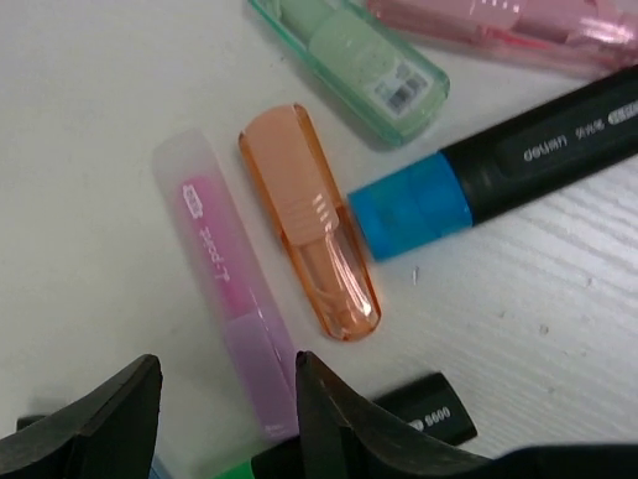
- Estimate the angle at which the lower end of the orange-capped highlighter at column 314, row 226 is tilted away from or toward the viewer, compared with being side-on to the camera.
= Toward by 8 deg
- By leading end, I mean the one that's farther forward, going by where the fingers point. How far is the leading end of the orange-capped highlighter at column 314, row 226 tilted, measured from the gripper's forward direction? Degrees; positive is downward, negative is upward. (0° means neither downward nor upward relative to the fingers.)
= -37
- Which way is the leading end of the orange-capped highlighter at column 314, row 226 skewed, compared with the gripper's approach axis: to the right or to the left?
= Left
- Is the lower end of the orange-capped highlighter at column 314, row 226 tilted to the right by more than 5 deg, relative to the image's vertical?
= Yep
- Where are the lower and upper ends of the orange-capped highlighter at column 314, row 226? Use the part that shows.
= column 361, row 337 and column 266, row 112
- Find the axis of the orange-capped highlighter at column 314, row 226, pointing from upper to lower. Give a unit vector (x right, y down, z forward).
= (0.39, 0.91, -0.10)
